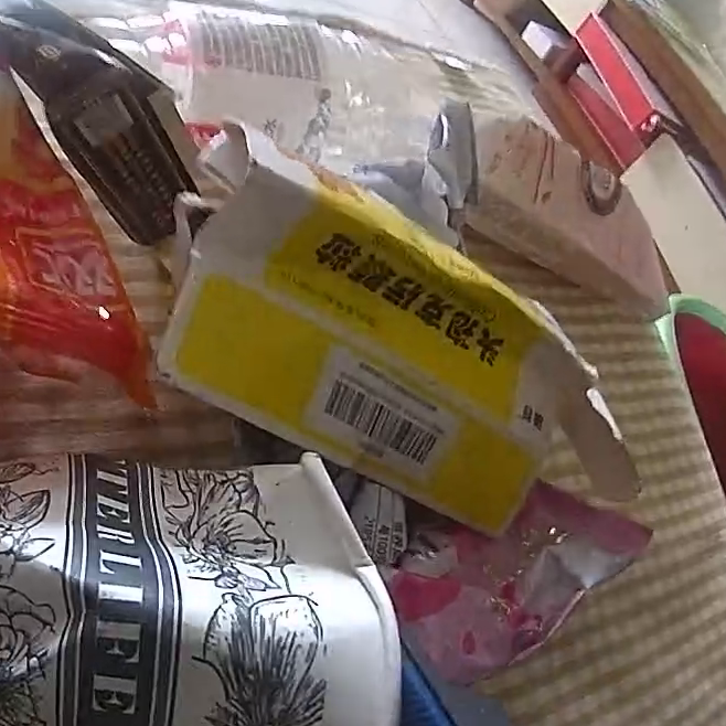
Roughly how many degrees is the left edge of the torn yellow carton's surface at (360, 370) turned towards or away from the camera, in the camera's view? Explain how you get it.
Normal (right, down, forward): (0.57, 0.05, -0.82)
Result: 34 deg towards the camera

